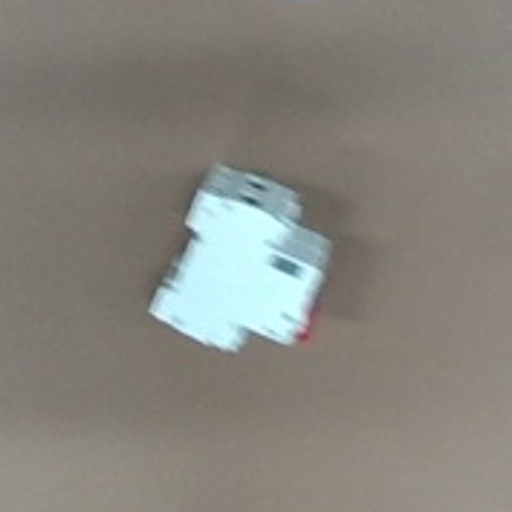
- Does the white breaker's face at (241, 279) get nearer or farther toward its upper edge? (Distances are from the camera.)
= Nearer.
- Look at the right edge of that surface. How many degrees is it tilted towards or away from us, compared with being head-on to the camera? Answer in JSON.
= {"direction": "towards", "degrees": 12}
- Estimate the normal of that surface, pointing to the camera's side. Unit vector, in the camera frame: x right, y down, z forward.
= [-0.17, 0.41, -0.90]
